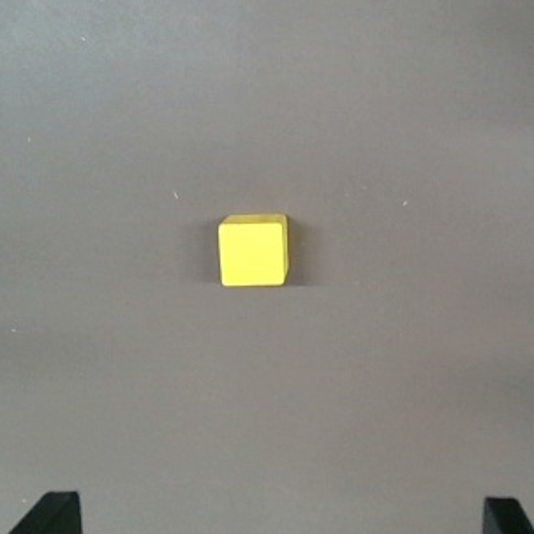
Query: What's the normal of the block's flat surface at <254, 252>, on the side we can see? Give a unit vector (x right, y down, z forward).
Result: (-0.13, 0.23, -0.97)
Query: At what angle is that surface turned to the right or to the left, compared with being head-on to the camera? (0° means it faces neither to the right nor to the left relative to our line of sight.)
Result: left by 9°
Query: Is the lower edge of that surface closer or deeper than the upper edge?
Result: deeper
